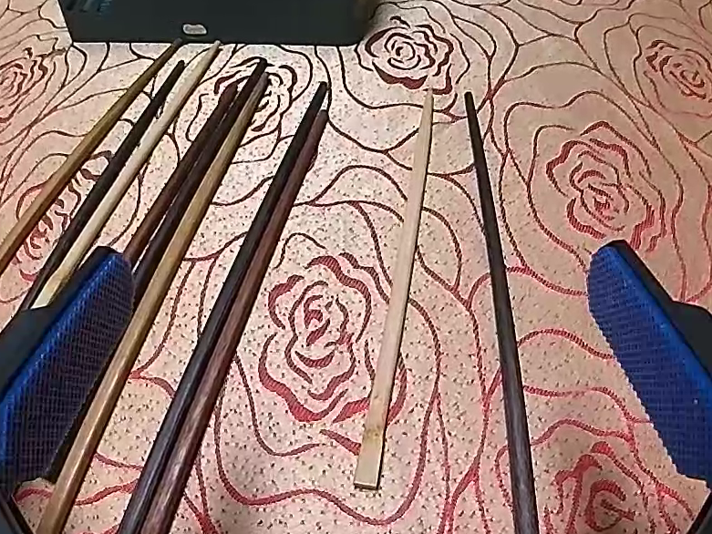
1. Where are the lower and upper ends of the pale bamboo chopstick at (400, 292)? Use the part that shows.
(362, 488) and (431, 92)
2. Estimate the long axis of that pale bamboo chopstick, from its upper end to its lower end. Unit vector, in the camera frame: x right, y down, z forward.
x=-0.19, y=0.84, z=-0.51
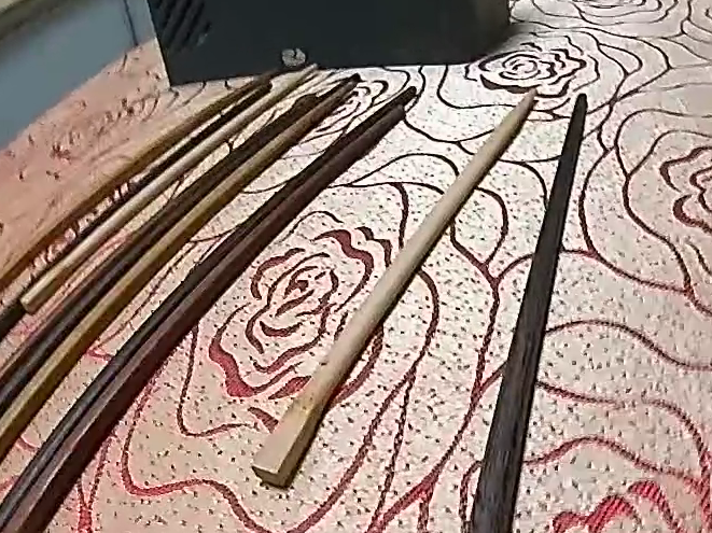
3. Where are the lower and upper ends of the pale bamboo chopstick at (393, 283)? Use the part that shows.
(265, 483) and (537, 93)
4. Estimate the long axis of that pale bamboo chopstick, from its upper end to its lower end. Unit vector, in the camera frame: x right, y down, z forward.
x=-0.47, y=0.59, z=-0.66
